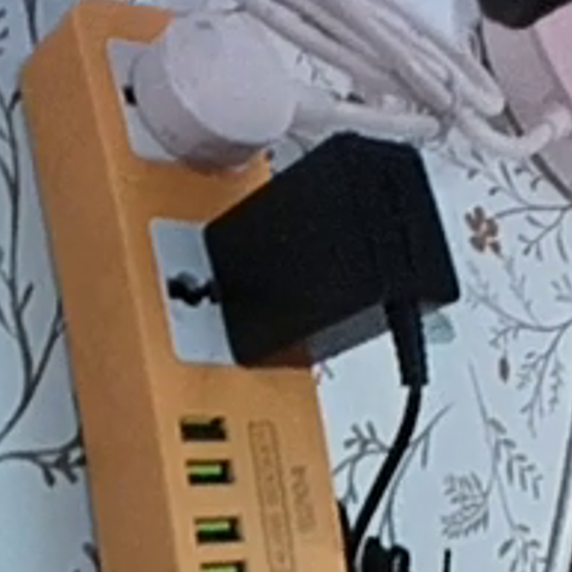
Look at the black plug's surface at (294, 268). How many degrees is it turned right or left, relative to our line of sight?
40 deg left
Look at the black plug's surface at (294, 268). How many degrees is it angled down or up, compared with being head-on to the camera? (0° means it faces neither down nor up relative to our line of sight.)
4 deg up
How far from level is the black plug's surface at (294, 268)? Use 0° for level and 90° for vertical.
81 deg
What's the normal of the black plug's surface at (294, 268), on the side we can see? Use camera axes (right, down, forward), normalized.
x=-0.65, y=-0.04, z=-0.76
